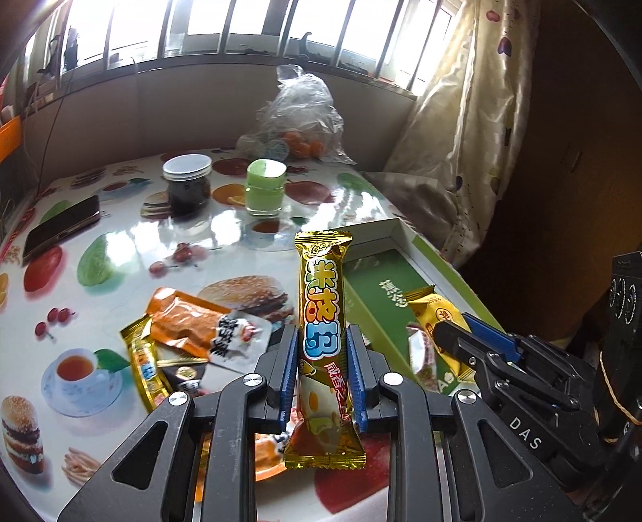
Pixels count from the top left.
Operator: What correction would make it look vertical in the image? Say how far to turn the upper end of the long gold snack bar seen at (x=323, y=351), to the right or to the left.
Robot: turn it to the right by 1°
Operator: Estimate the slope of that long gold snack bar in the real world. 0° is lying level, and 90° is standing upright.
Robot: 11°
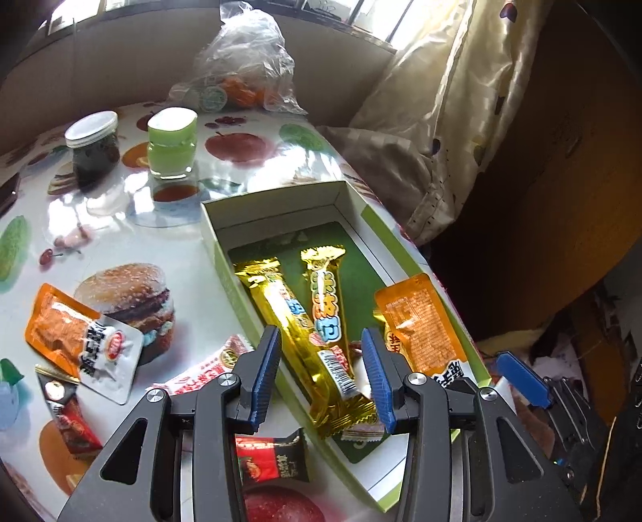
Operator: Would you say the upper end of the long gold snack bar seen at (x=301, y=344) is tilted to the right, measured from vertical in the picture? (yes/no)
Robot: no
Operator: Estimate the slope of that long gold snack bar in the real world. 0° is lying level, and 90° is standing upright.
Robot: 13°
